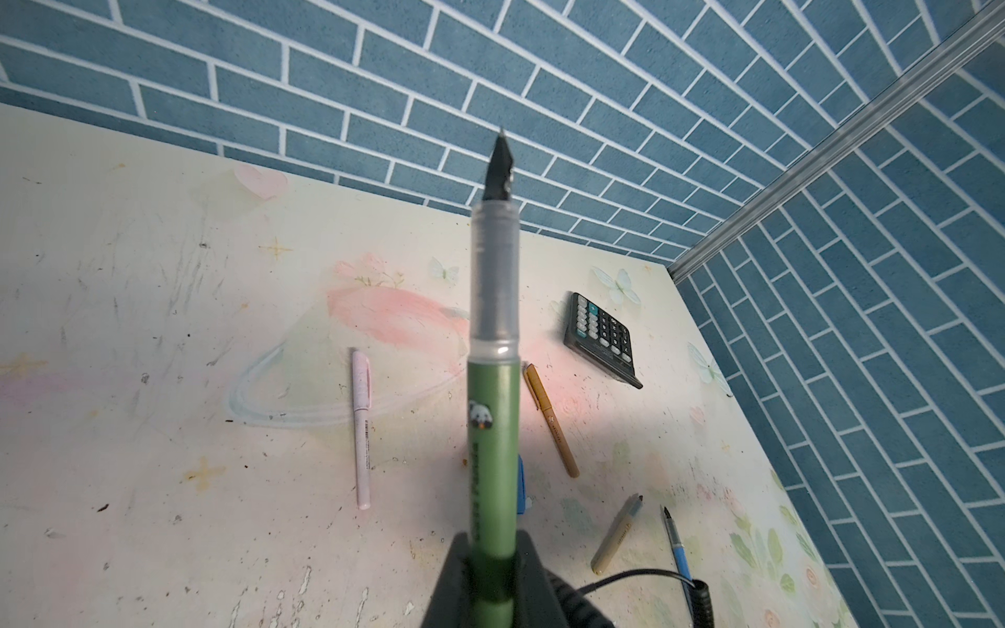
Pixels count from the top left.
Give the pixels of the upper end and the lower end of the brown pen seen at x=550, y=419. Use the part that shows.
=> x=526, y=365 and x=576, y=477
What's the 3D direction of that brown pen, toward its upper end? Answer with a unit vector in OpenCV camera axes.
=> [-0.42, -0.84, 0.34]
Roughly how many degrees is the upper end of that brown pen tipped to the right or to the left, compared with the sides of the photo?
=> 24° to the left
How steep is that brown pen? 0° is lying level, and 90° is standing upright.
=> 1°
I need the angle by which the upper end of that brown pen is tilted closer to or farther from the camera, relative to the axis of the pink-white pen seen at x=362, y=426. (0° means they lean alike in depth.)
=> 8° closer to the camera
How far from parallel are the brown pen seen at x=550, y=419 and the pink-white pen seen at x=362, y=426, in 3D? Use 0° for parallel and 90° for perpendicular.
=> 15°
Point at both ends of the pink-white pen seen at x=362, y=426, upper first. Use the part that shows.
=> x=361, y=350 and x=363, y=509
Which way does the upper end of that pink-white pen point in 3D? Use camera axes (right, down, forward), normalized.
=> [-0.18, -0.87, 0.47]
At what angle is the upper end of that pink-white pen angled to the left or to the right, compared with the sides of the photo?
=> 1° to the left
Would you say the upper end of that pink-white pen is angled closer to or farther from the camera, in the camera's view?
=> farther from the camera
